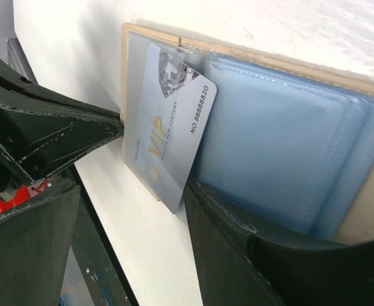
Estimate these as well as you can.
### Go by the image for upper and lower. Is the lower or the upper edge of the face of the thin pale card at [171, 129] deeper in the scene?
lower

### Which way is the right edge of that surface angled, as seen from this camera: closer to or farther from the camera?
closer

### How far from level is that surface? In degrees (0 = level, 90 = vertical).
1°

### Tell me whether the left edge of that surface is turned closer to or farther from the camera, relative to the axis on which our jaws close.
farther

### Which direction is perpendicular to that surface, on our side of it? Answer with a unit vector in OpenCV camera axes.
[-0.75, 0.21, -0.63]

